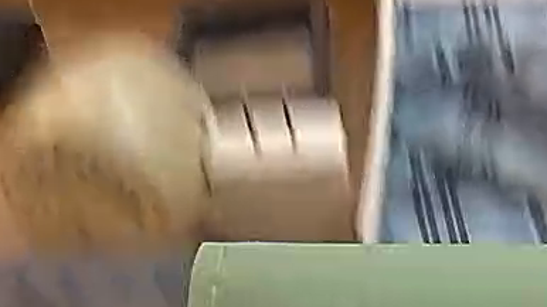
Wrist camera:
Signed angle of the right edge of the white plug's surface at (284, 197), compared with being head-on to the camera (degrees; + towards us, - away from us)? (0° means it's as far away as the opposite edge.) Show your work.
Normal (right, down, forward): (-0.13, 0.42, -0.90)
Result: 8

